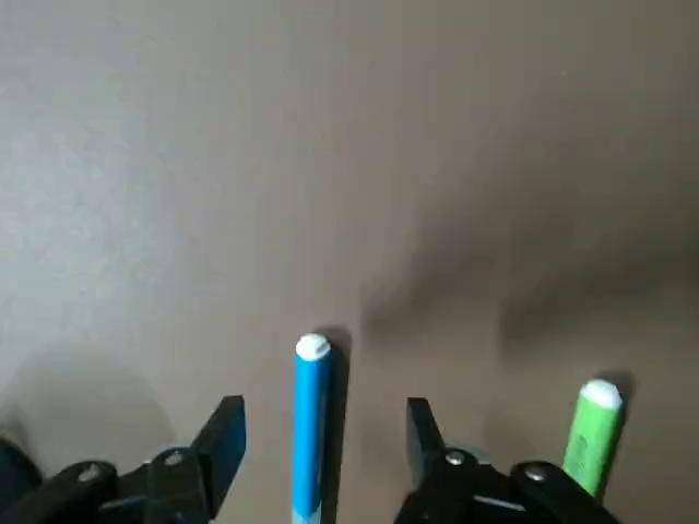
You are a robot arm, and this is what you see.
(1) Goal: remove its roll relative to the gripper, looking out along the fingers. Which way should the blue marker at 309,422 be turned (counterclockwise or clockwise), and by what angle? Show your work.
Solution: Ends: lower 304,523; upper 314,334
Axis, upper to lower (right, down, forward): x=-0.07, y=0.94, z=0.34
Fingers: x=0.01, y=-0.11, z=0.99
Result: Turn it 5° counterclockwise
